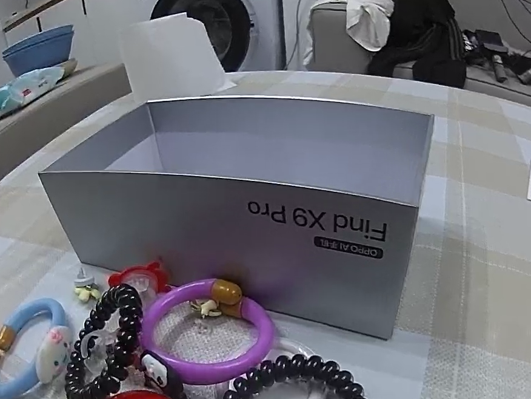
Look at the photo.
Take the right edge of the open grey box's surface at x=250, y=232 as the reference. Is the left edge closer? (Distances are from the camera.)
nope

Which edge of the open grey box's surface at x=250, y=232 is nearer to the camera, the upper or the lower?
upper

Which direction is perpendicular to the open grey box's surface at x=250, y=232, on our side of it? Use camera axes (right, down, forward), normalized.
x=-0.39, y=0.51, z=-0.77

